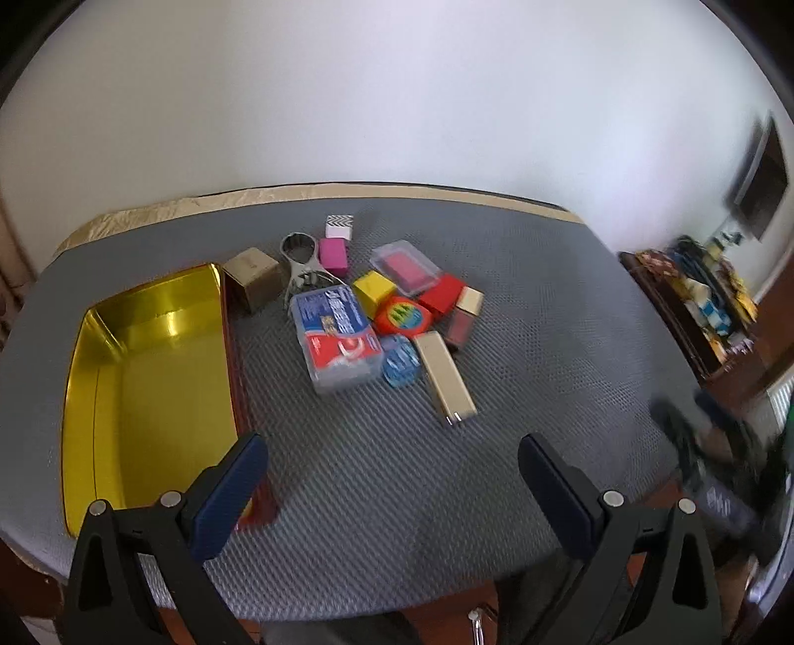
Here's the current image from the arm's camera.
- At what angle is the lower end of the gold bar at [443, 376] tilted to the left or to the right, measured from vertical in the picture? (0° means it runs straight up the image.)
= to the right by 26°
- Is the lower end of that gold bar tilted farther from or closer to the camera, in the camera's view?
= closer to the camera
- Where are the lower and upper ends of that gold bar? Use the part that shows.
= [464, 420] and [422, 333]
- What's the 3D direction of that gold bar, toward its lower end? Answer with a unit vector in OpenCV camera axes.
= x=0.36, y=0.79, z=-0.50
